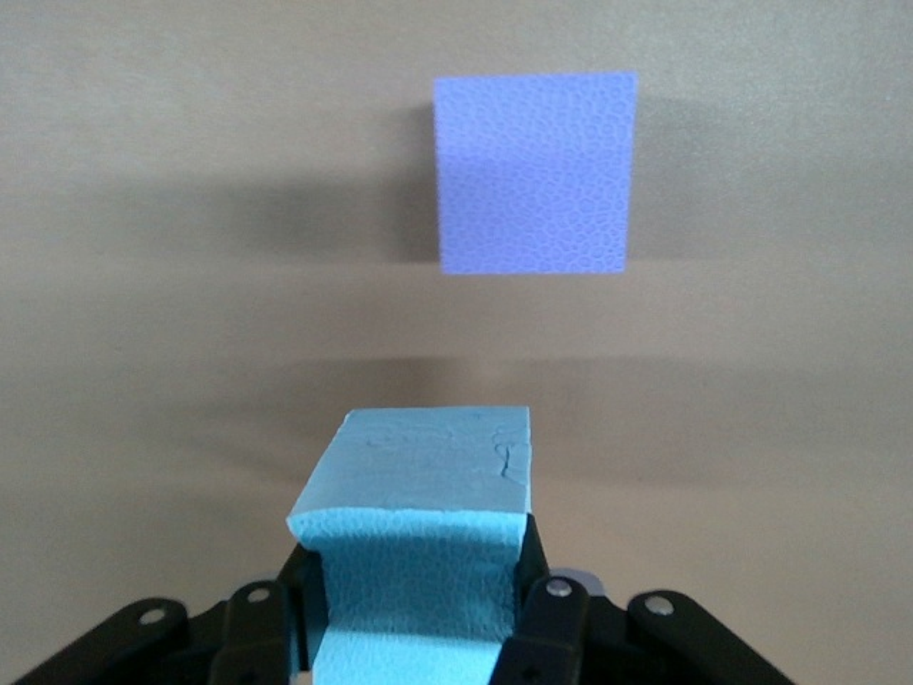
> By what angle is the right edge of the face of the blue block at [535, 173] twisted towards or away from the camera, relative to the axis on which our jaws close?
5 deg towards
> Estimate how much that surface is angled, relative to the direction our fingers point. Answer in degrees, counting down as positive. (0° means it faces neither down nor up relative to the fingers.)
11
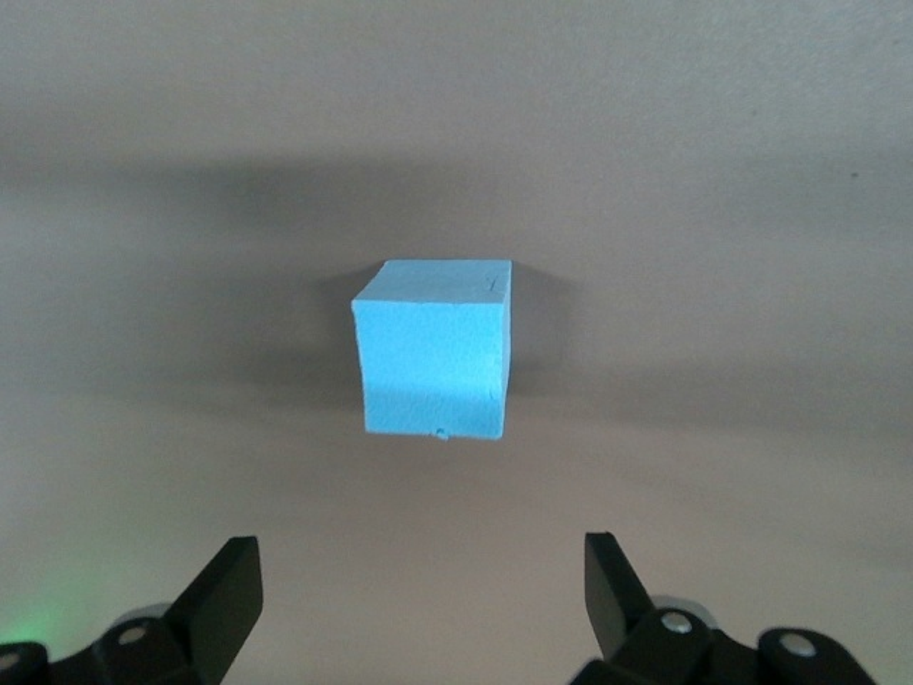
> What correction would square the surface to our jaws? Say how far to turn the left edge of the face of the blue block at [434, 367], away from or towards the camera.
Turn it 8 deg towards the camera
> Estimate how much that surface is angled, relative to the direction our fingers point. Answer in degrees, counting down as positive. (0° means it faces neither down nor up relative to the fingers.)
17
